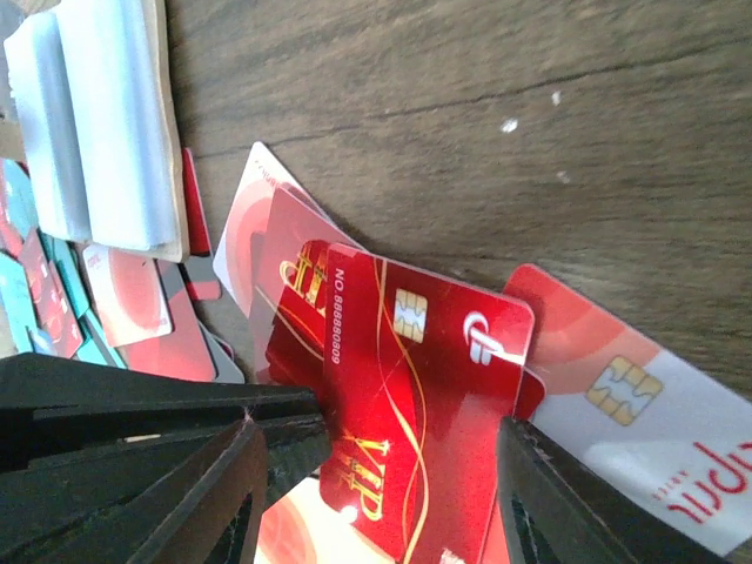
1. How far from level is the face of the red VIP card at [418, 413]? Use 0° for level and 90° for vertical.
1°.
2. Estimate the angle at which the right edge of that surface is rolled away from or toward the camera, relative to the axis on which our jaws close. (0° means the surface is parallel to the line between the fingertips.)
Toward the camera by 40°.
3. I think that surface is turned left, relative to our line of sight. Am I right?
Yes.
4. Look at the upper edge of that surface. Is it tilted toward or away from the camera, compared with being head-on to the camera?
Toward the camera.
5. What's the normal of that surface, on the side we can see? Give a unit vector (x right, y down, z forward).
(-0.65, 0.21, -0.73)
